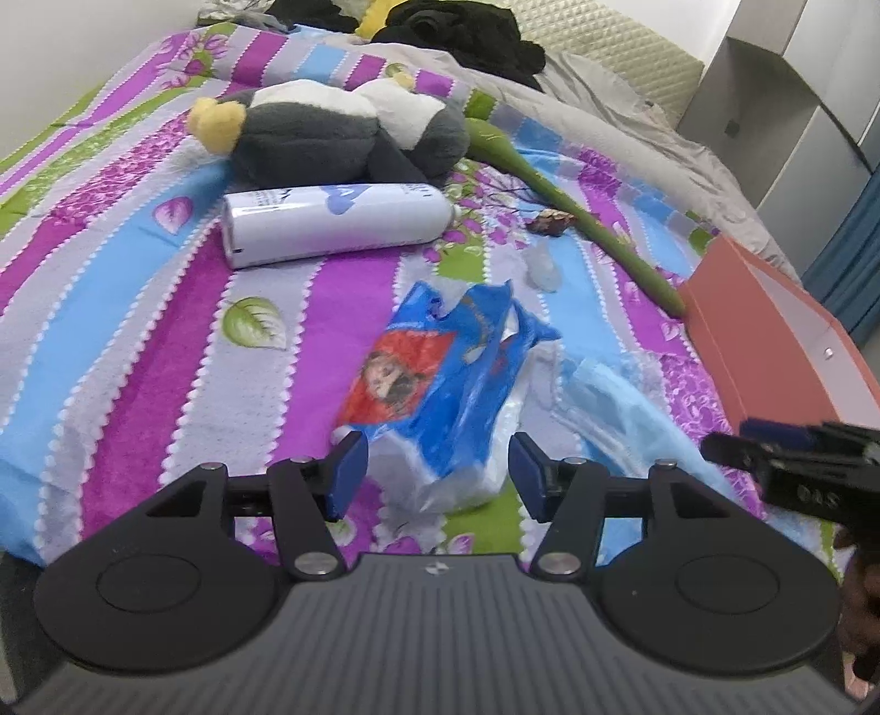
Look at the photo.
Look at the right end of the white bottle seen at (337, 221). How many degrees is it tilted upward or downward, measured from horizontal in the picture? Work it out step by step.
Ends: right (453, 213); left (222, 235)
Result: 5° up
